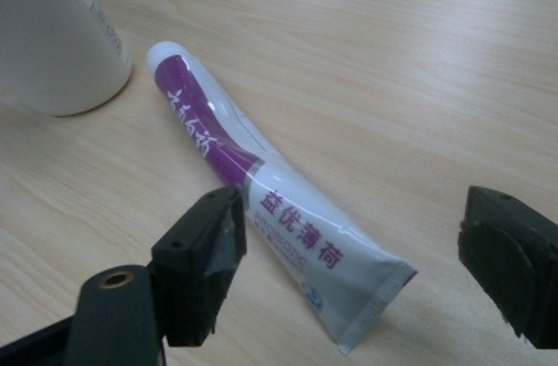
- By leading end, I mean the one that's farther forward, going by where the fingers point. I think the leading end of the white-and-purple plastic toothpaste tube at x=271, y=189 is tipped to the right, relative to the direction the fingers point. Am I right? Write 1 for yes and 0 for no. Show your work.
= Ends: upper x=154, y=46; lower x=380, y=320
Axis, lower to upper (right, down, forward): x=-0.53, y=-0.63, z=0.57
Fingers: x=0.12, y=-0.31, z=0.94
Result: 0
